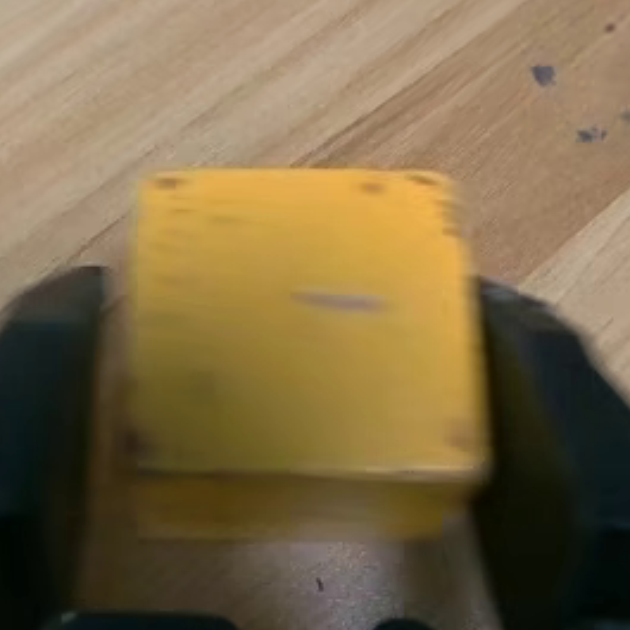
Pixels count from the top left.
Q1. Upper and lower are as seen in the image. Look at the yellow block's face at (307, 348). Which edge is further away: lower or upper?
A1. Upper

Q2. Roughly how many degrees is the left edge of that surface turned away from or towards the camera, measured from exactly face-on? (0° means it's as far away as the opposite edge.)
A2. Towards by 2°

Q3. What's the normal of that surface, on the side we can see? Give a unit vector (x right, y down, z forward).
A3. x=0.05, y=-0.34, z=-0.94

